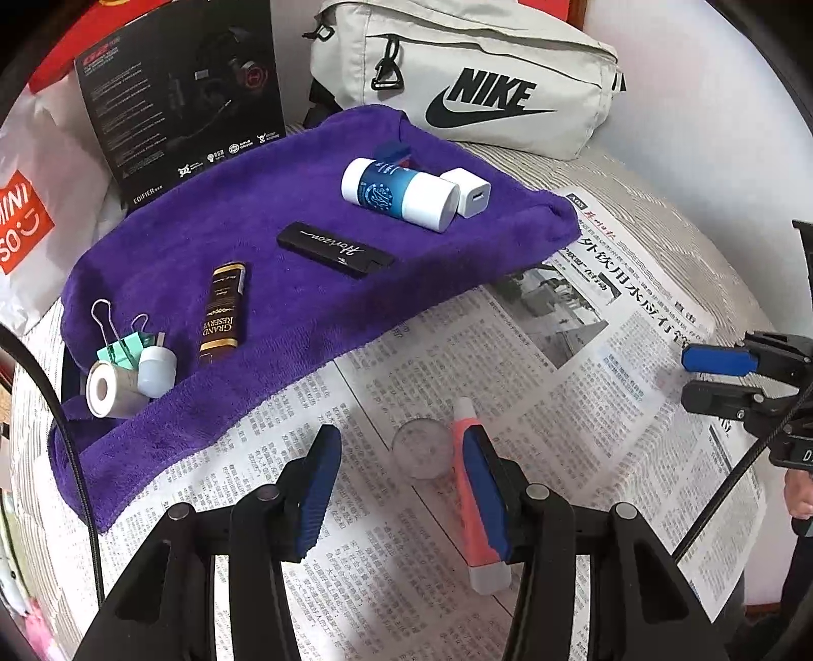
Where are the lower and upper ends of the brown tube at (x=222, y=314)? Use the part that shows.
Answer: (x=214, y=367) and (x=234, y=261)
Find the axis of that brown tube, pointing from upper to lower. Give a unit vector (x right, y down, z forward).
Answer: [0.18, 0.82, -0.54]
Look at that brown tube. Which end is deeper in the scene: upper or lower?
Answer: upper
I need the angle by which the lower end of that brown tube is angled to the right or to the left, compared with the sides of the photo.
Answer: left by 10°
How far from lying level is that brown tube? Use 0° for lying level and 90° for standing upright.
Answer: 1°
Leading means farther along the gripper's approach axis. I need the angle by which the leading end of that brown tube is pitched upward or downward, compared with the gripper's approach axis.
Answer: up by 46°
